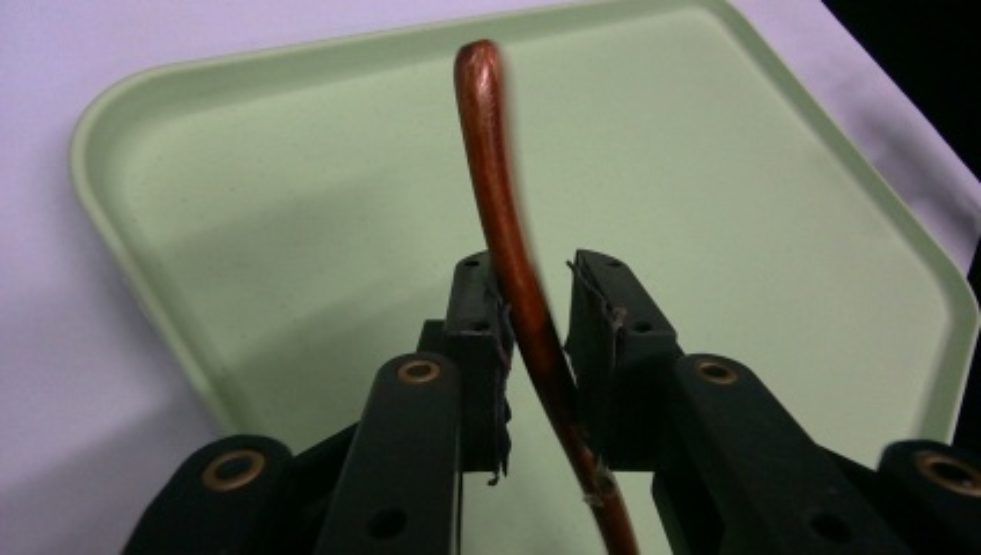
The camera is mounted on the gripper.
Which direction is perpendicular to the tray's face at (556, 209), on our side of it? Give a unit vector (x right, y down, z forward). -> x=0.44, y=-0.41, z=-0.80
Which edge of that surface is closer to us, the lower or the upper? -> Lower
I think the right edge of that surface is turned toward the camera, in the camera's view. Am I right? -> No
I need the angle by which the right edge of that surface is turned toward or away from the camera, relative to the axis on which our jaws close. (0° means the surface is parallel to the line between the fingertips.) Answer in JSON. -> {"direction": "away", "degrees": 26}
